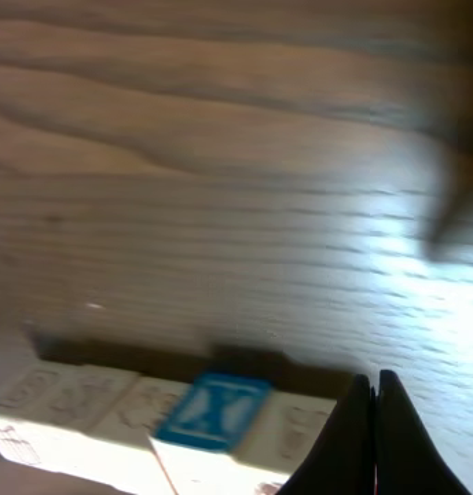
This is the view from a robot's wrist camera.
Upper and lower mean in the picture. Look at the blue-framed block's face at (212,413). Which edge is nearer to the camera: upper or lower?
Lower.

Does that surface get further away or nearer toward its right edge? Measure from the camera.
Nearer.

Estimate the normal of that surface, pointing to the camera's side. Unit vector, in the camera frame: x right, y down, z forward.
[-0.22, -0.84, -0.49]

